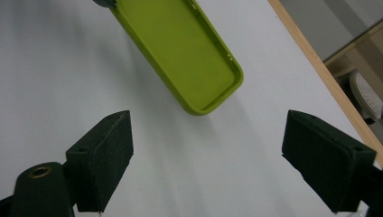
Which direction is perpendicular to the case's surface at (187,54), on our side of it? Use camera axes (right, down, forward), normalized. x=0.39, y=-0.19, z=-0.90
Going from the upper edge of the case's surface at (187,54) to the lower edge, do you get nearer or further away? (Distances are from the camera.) nearer
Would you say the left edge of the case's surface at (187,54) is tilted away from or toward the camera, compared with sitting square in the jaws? toward
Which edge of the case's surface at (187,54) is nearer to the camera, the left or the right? left
